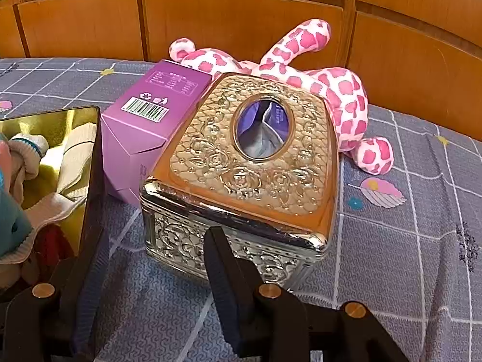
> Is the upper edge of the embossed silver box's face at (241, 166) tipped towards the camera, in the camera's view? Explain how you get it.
Normal (right, down, forward): [0.16, -0.66, -0.73]
Result: No
